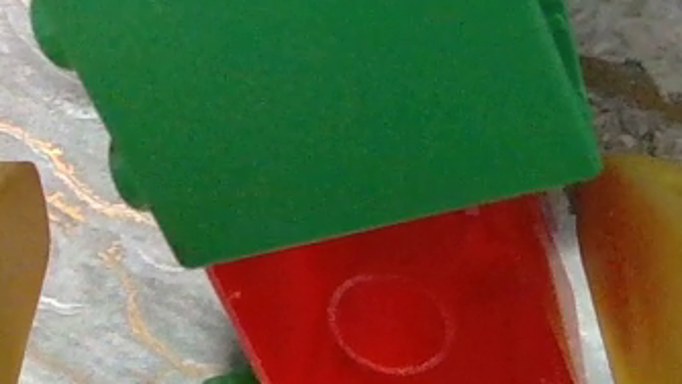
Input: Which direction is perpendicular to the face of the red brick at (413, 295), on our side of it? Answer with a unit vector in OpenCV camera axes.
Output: x=-0.13, y=0.61, z=-0.78
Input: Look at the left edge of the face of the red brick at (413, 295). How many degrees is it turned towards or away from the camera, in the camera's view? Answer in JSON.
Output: {"direction": "away", "degrees": 5}
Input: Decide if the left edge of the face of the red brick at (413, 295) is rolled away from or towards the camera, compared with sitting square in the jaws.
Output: away
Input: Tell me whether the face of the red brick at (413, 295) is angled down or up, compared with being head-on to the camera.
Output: down
